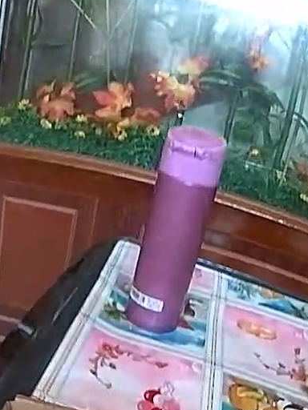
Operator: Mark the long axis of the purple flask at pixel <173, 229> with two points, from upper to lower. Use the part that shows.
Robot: <198, 126> and <144, 332>
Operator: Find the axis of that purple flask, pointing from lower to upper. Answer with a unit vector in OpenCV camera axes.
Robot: (0.23, -0.94, -0.26)
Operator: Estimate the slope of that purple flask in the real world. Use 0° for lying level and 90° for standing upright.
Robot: 90 deg
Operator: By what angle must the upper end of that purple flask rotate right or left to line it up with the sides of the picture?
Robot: turn it 15 deg left
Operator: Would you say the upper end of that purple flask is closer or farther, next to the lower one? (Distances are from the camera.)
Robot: closer
